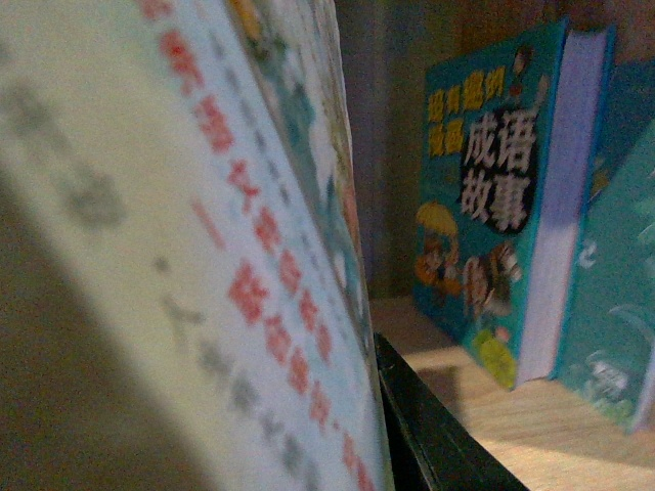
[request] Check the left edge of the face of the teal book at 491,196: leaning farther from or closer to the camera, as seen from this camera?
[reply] farther
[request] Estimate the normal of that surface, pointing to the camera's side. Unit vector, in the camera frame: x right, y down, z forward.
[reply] (-0.97, 0.02, -0.23)
